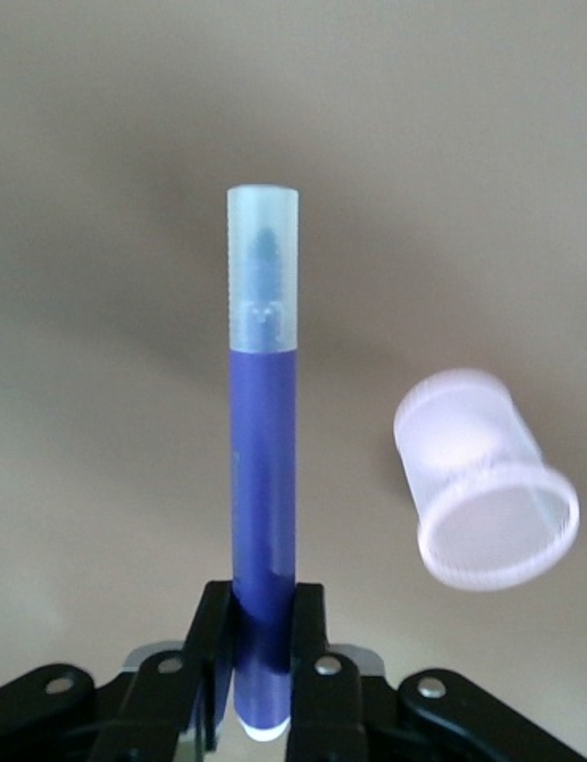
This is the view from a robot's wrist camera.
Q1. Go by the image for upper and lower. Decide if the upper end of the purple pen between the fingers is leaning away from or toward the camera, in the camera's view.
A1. Toward the camera.

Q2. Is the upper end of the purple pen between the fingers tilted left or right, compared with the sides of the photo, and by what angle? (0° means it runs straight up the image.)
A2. 0°.

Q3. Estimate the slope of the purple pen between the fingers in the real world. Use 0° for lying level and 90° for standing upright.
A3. 28°.

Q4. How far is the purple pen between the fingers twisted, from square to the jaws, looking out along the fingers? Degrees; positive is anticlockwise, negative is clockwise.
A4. -2

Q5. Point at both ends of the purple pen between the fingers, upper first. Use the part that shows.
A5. (264, 186) and (262, 739)

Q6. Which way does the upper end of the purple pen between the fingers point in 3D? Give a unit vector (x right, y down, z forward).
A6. x=0.01, y=-0.99, z=-0.10

